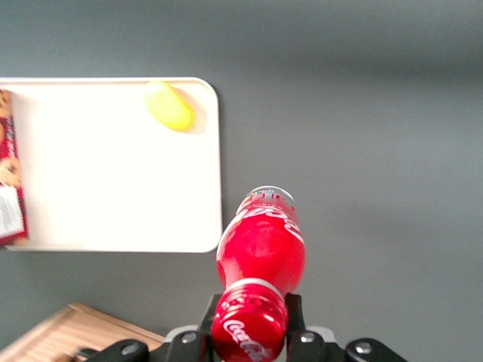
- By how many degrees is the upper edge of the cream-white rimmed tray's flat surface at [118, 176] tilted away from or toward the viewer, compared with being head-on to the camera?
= toward by 7 degrees
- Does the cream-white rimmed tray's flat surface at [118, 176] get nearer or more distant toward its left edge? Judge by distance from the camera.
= more distant
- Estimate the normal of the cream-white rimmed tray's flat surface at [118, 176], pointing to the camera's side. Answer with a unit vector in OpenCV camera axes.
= (-0.11, 0.12, -0.99)
